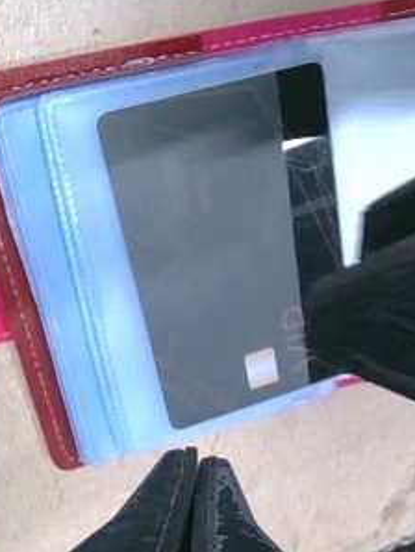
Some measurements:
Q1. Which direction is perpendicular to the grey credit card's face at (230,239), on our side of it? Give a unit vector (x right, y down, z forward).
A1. [0.32, 0.35, -0.88]

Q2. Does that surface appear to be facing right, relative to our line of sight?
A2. yes

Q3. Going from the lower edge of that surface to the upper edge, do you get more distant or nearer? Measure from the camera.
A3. nearer

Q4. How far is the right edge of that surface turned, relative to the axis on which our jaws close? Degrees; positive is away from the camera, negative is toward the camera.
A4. 20

